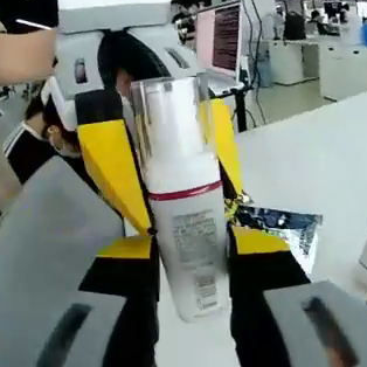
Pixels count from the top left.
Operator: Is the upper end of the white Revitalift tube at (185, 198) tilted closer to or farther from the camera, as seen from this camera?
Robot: Closer.
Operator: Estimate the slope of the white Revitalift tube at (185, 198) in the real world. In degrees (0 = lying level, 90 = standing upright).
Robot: 72 degrees.
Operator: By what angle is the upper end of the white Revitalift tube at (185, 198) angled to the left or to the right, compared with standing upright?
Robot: 2 degrees right.
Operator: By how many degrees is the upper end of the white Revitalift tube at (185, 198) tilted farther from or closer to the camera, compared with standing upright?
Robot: 18 degrees farther.
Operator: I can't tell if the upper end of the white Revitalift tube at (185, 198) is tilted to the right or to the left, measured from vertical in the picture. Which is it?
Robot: Left.
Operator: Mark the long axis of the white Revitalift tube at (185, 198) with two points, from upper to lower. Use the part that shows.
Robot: (165, 77) and (209, 317)
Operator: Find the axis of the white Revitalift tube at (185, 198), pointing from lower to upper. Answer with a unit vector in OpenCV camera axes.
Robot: (-0.16, -0.94, -0.29)
